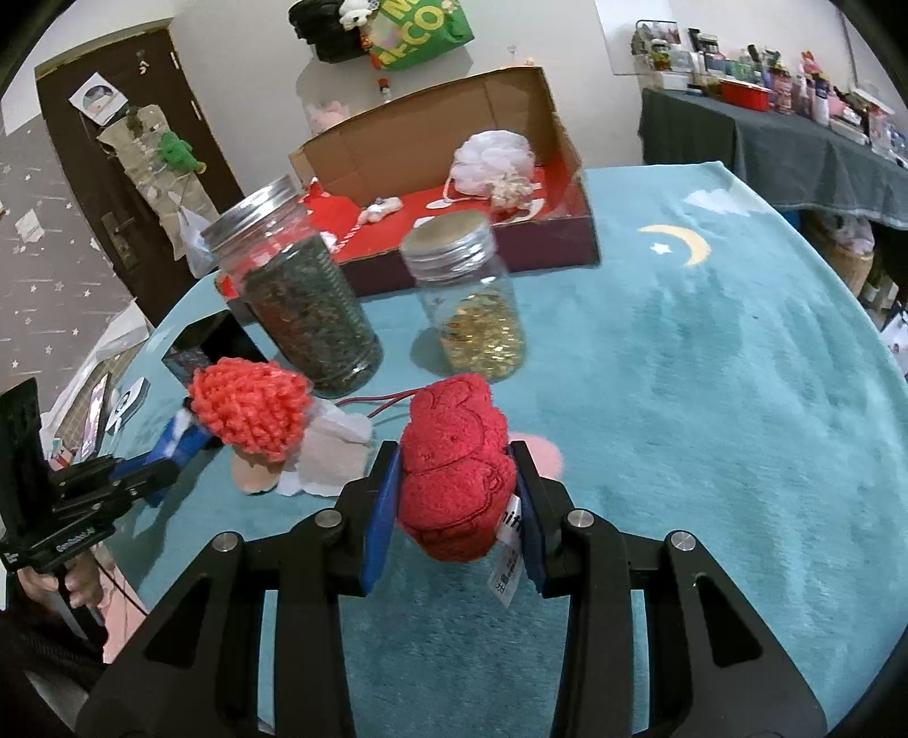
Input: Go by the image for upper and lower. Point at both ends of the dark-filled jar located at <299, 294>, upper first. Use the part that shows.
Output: <247, 197> and <358, 388>
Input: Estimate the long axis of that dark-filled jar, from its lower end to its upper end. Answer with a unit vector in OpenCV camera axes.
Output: [-0.28, -0.70, -0.66]
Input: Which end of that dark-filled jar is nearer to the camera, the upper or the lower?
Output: Upper.
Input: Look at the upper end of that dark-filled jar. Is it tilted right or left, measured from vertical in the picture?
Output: Left.
